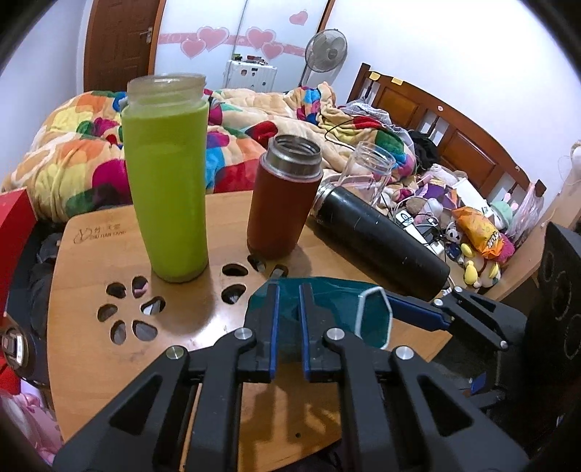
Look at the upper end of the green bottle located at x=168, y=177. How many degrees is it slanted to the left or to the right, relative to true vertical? To the right by 1 degree
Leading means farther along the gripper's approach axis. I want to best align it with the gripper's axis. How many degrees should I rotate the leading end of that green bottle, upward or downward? Turn it upward by 62 degrees
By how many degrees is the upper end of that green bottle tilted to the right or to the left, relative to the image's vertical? To the left by 4 degrees
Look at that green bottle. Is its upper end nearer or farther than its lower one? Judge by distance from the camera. Nearer
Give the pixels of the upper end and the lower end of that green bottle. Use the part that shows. x=169, y=74 and x=184, y=281
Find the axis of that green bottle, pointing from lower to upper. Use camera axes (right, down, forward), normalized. [0.24, -0.70, -0.67]
